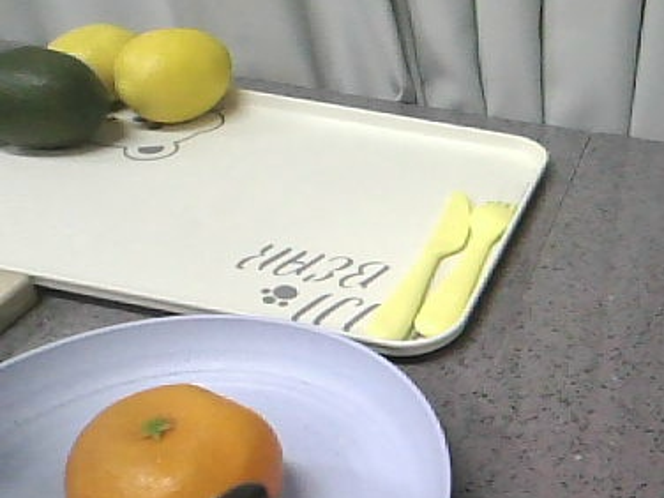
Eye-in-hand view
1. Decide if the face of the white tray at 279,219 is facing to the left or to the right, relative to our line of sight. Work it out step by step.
Normal (right, down, forward): (-0.08, -0.85, -0.53)
Result: left
